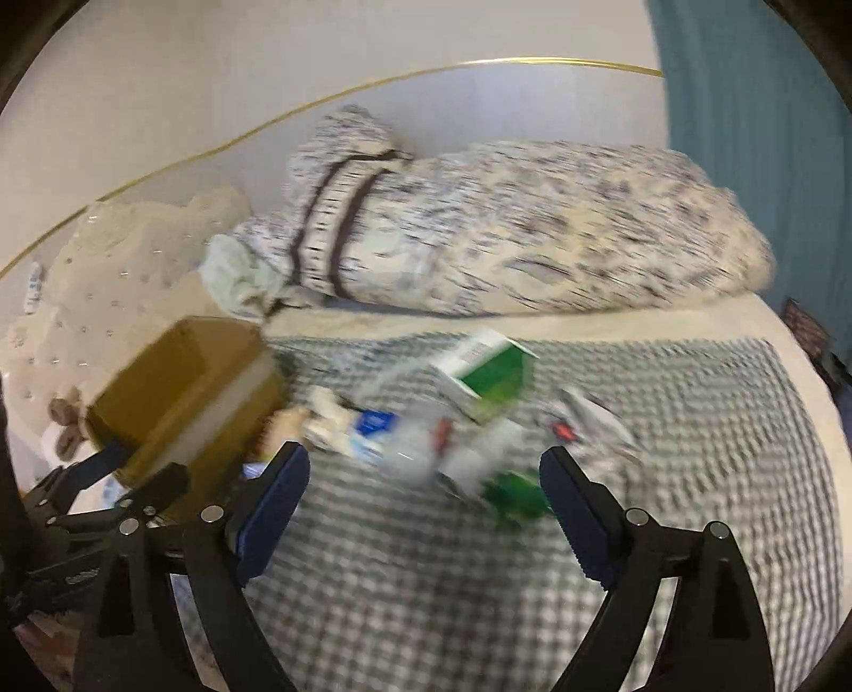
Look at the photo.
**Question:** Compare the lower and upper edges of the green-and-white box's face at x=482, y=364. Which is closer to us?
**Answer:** the lower edge

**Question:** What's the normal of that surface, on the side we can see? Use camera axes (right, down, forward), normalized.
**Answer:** x=-0.16, y=-0.75, z=-0.64

